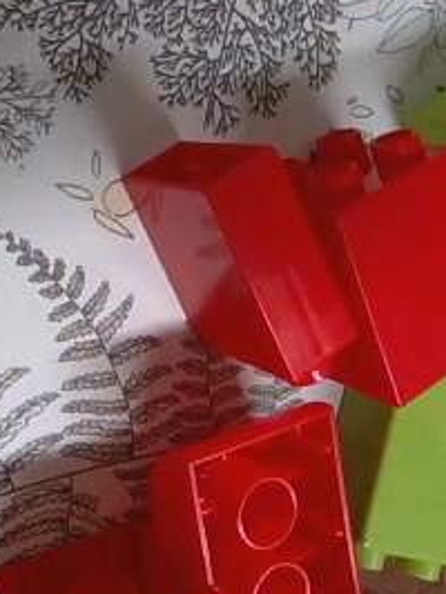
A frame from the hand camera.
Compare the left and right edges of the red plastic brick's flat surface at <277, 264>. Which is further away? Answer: right
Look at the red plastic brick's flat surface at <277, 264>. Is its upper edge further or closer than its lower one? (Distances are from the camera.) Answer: closer
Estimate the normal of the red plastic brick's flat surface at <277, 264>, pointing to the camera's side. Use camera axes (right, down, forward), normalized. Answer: (0.50, 0.19, -0.85)
